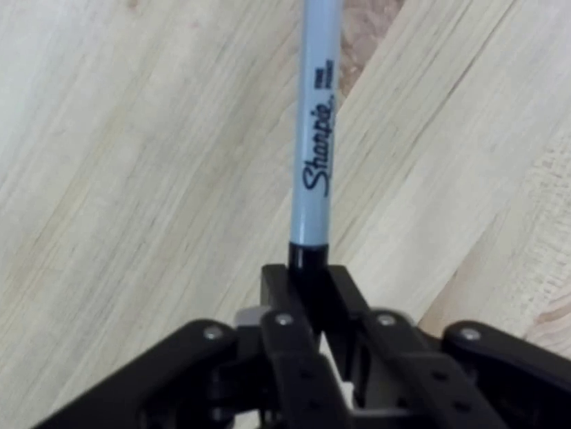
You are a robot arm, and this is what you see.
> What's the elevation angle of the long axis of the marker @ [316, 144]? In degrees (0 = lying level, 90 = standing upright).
2°.
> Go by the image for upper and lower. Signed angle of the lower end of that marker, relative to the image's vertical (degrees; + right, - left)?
-5
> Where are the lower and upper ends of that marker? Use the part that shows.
[305, 272] and [327, 0]
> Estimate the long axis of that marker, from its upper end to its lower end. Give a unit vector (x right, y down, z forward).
(-0.07, 1.00, 0.06)
